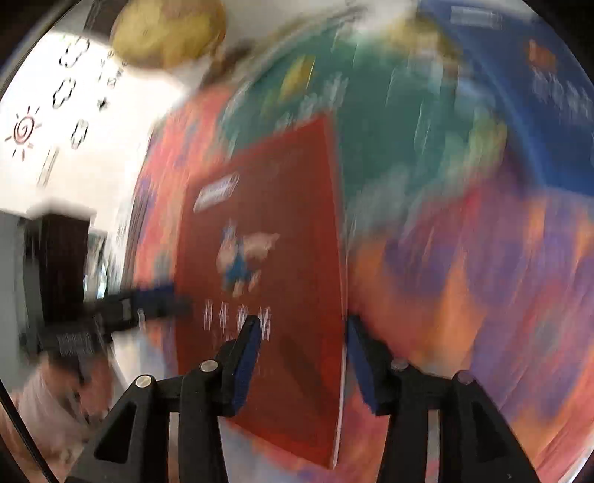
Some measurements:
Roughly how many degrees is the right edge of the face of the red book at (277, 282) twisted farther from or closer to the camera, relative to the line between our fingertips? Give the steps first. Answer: Normal (right, down, forward): x=-0.54, y=-0.17, z=-0.83
Line between the fingertips: x=1.00, y=0.00, z=-0.01
Result: Closer by 32°.
